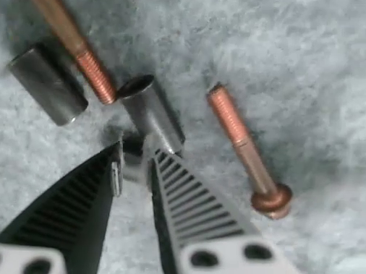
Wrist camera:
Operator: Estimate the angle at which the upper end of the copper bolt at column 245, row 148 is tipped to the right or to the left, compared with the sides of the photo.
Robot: 27 deg left
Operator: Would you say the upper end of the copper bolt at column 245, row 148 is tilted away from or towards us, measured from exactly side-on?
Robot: towards
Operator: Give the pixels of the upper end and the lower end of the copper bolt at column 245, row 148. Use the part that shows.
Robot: column 213, row 86 and column 281, row 218
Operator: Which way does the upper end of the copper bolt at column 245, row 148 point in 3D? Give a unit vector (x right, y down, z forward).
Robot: (-0.44, -0.78, -0.45)
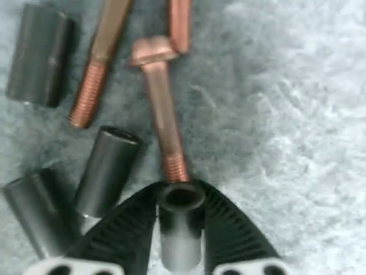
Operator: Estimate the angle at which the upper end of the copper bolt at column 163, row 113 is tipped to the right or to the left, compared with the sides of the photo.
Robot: 12 deg left
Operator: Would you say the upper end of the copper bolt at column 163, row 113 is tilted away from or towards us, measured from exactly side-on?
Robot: towards
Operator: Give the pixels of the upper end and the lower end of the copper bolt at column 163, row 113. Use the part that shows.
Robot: column 147, row 37 and column 178, row 183
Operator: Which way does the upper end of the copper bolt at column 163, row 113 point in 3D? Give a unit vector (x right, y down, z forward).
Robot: (-0.19, -0.95, -0.24)
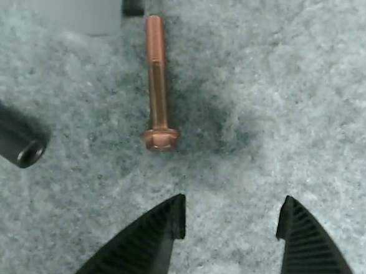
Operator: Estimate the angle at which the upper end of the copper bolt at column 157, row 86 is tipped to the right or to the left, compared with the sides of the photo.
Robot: 3 deg left
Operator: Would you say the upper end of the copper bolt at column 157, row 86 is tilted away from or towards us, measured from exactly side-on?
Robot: away
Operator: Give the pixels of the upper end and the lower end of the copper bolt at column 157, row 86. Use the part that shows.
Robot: column 154, row 15 and column 161, row 150
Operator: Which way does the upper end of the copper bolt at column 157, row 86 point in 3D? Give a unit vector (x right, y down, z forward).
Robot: (-0.06, -0.98, 0.18)
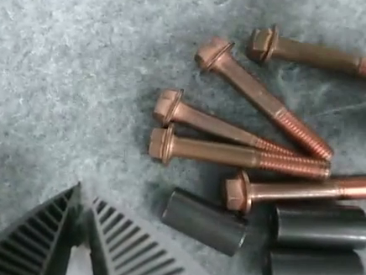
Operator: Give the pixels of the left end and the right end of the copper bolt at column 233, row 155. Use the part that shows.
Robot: column 150, row 141 and column 329, row 171
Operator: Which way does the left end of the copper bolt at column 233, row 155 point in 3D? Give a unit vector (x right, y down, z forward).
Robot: (-0.99, -0.16, 0.07)
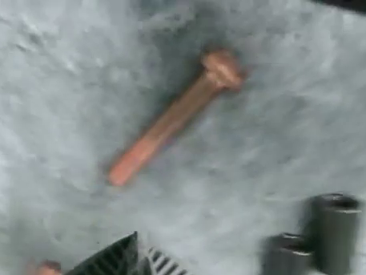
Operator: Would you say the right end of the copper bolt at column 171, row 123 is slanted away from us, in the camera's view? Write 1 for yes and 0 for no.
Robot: 0
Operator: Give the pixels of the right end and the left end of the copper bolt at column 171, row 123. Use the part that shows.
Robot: column 235, row 58 and column 111, row 182
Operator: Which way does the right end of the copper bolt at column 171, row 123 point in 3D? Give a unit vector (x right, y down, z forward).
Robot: (0.71, -0.68, -0.19)
